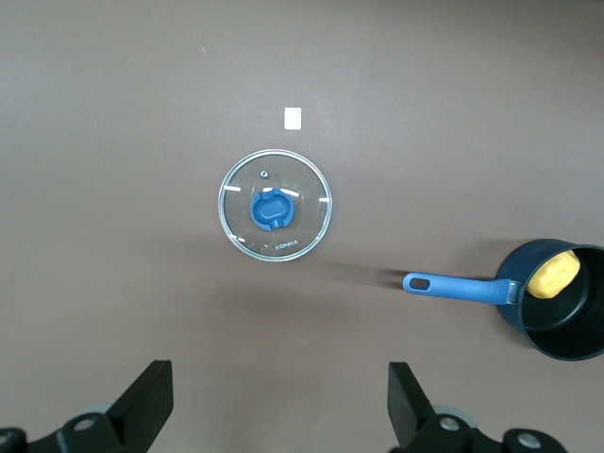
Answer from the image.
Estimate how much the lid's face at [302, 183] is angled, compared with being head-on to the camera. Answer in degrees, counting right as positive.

0

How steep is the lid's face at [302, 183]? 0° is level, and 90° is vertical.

0 degrees.

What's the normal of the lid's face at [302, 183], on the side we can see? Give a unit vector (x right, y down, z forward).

(0.00, 0.14, -0.99)

